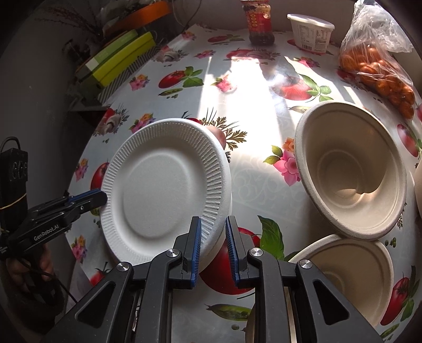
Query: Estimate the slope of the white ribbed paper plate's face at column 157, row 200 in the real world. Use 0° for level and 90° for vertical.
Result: 6 degrees
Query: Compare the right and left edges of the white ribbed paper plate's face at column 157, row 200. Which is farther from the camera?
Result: left
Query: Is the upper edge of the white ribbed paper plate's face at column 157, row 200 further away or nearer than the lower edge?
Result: further away
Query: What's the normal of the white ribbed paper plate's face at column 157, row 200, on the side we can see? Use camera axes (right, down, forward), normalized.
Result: [-0.33, -0.35, -0.88]
